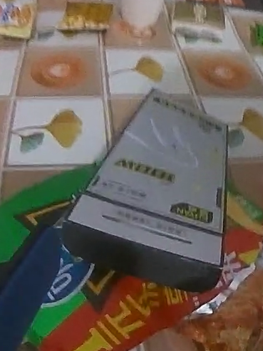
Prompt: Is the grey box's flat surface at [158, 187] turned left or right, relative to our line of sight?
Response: right

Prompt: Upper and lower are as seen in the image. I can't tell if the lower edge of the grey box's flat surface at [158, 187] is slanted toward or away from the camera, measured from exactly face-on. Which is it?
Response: toward

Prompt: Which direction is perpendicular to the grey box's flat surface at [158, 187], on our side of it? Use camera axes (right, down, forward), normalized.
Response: [0.26, -0.80, -0.53]

